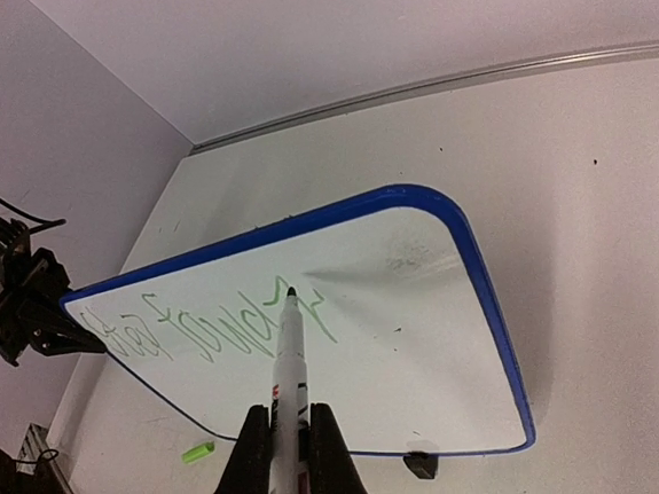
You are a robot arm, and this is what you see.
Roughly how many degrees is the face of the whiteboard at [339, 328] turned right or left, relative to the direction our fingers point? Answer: 20 degrees left
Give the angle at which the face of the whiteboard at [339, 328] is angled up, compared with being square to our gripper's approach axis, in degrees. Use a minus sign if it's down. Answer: -14
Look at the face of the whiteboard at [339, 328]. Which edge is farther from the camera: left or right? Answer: left
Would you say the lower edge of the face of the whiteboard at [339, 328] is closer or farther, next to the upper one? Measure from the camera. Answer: farther
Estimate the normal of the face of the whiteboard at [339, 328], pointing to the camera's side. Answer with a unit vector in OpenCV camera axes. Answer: (-0.26, 0.67, -0.70)
